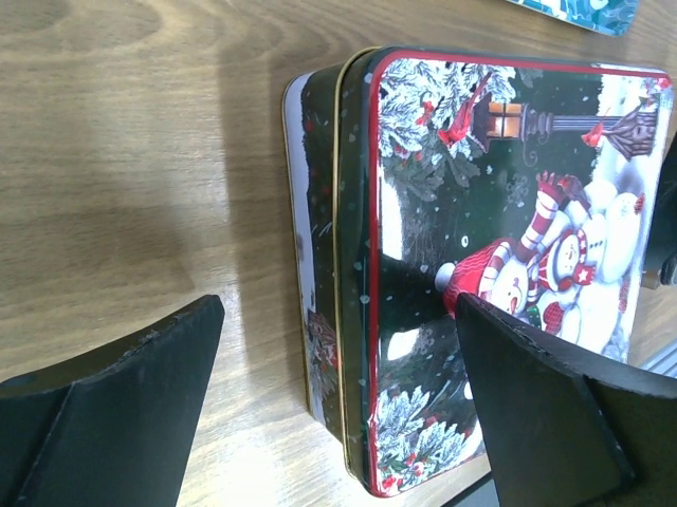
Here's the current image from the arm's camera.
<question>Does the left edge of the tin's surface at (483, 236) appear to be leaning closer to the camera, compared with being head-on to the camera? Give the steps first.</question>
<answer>Normal (right, down, forward): x=0.42, y=0.26, z=-0.87
Result: Yes.</answer>
